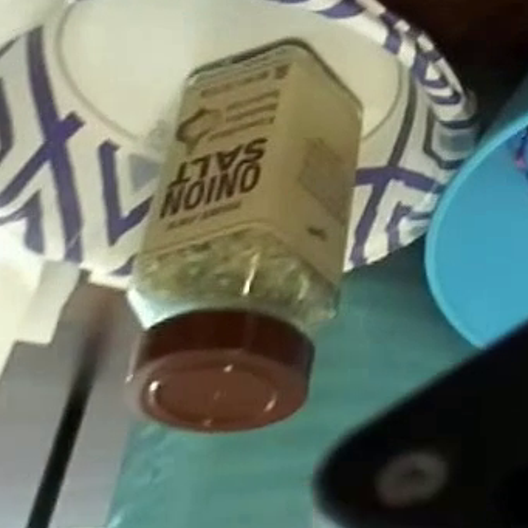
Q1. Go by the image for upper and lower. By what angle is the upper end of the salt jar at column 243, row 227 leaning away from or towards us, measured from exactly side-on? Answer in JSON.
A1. {"direction": "away", "degrees": 27}

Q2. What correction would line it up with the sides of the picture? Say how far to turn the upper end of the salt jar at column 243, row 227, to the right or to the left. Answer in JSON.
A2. {"turn": "left", "degrees": 9}

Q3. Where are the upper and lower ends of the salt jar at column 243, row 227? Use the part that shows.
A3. column 274, row 39 and column 211, row 431

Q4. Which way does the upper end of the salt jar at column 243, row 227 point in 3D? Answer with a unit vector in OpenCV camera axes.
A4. x=0.08, y=-0.91, z=0.41

